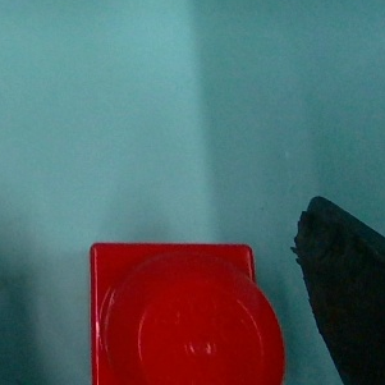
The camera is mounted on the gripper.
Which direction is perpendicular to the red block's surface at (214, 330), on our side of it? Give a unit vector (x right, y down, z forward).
[0.65, -0.16, -0.74]
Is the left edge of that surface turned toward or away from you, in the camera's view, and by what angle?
toward by 42°
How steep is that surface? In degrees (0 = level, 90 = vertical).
28°
